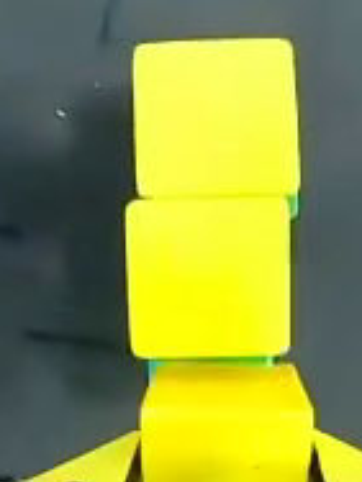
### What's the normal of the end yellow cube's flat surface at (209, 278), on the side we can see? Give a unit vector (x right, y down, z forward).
(-0.10, 0.05, -0.99)

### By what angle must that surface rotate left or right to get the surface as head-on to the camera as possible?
turn it right by 3°

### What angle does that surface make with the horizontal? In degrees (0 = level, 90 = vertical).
1°

